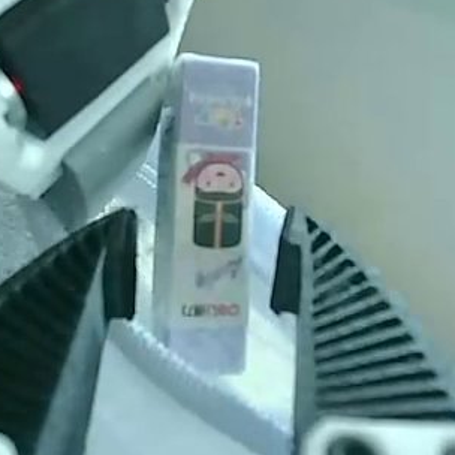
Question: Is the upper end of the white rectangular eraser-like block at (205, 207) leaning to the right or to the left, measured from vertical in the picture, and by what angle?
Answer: 3 degrees right

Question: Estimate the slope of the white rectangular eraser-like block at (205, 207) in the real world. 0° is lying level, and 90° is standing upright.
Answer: 58 degrees

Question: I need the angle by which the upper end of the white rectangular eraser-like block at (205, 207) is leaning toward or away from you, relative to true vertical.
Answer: 26 degrees away

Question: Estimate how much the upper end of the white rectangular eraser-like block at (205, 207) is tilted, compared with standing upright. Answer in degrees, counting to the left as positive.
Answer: 21

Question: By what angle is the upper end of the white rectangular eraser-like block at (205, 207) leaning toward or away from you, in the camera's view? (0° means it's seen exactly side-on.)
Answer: 3 degrees toward

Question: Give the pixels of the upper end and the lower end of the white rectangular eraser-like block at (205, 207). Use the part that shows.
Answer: (213, 55) and (197, 372)

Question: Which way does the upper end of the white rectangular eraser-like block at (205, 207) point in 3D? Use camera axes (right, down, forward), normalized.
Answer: (0.05, -1.00, -0.08)

